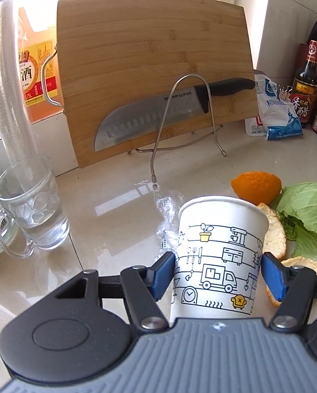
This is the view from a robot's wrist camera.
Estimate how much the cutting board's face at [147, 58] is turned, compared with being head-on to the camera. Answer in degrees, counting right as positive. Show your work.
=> Normal (right, down, forward): (0.44, 0.23, -0.87)
Result: 24
